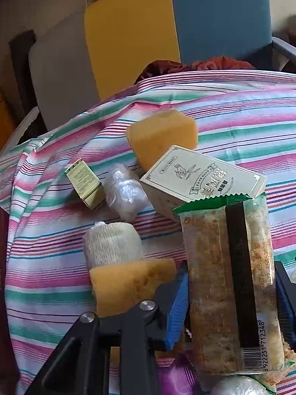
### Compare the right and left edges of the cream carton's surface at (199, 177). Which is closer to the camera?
The right edge

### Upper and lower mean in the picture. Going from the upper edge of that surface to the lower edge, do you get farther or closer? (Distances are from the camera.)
Closer

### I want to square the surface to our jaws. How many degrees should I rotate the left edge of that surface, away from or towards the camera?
Turn it towards the camera by 2°

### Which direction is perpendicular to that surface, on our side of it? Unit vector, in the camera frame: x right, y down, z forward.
x=-0.36, y=-0.57, z=-0.74

